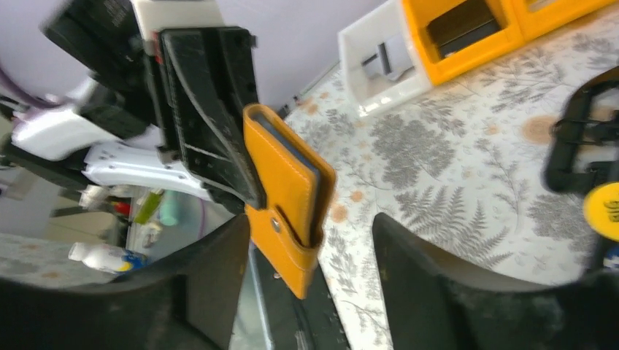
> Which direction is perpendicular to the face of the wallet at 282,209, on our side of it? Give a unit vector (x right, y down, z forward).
x=-0.81, y=0.28, z=-0.51
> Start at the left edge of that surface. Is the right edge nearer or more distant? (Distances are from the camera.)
nearer
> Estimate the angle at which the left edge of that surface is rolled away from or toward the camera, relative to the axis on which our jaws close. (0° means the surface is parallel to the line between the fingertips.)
54° away
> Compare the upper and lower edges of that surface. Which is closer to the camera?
upper
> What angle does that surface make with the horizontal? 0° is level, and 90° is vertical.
44°
